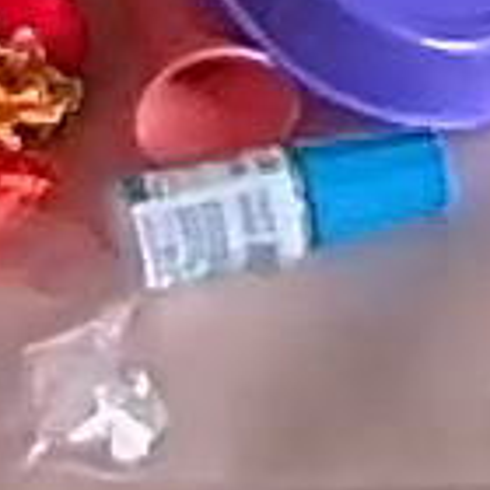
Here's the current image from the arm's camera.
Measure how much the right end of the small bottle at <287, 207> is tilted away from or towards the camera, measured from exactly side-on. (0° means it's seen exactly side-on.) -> 8° away from the camera.
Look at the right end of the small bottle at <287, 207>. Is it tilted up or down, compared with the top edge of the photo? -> Up.
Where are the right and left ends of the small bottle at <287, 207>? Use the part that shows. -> <450, 166> and <123, 247>
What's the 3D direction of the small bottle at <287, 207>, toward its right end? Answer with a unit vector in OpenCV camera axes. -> x=0.96, y=-0.25, z=0.12
